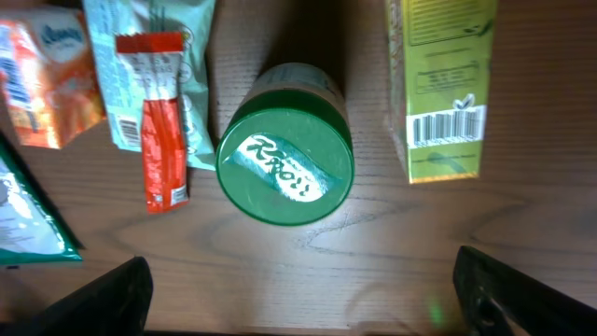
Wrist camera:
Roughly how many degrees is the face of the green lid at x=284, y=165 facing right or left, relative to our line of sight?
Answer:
left by 6°
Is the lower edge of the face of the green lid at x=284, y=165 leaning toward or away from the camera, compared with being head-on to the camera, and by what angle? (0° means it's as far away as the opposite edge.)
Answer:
away by 28°
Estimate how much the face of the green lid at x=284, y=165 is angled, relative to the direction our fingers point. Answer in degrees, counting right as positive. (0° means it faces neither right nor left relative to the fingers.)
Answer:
-3
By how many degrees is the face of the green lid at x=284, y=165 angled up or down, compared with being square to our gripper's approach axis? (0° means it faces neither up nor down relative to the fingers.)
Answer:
down by 4°
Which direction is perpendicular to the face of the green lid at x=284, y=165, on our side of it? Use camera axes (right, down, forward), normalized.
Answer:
x=-0.05, y=0.48, z=-0.88
